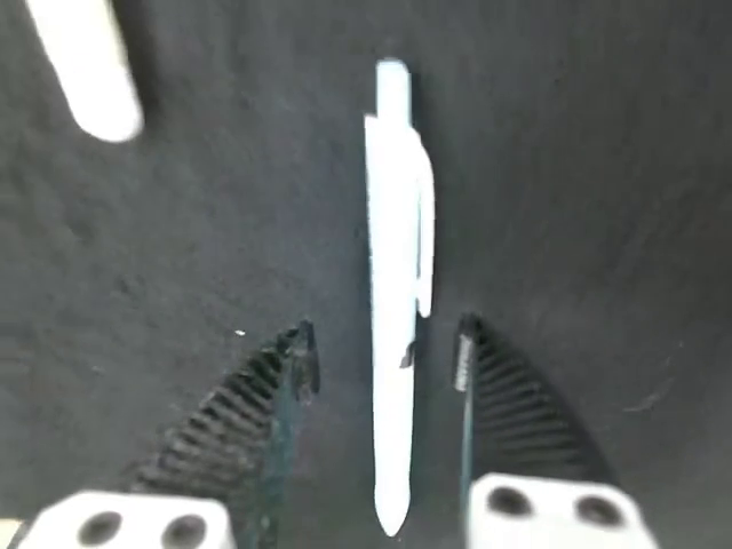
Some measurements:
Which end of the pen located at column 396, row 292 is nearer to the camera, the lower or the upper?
Upper

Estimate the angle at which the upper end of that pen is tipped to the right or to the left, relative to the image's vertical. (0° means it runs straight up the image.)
Right by 1 degree

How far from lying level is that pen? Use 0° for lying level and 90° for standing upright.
2 degrees

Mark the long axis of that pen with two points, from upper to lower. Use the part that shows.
column 400, row 59 and column 392, row 535

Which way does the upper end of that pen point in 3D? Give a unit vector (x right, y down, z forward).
x=-0.01, y=-0.87, z=-0.49

